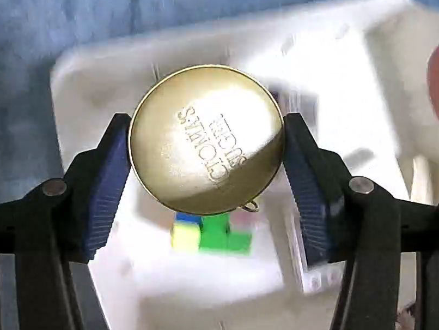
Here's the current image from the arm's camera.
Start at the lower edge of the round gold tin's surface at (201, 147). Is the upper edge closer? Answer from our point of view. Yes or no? Yes.
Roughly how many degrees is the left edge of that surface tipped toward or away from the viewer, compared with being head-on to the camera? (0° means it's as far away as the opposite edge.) 2 degrees toward.
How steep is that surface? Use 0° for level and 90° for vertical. 21 degrees.
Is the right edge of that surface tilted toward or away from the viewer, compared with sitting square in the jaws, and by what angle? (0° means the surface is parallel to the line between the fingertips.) 2 degrees away.
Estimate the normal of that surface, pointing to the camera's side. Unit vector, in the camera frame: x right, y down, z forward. (0.09, 0.36, -0.93)
